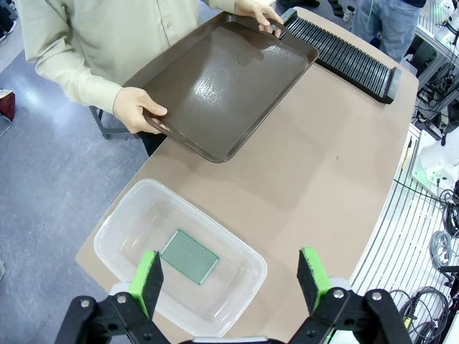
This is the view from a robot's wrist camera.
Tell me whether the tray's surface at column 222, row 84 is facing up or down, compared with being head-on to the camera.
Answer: up
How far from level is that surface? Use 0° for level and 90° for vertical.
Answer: 3°
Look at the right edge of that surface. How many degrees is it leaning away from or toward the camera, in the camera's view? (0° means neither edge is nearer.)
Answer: 2° toward
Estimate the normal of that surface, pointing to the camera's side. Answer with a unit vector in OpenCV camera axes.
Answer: [-0.01, -0.36, -0.93]
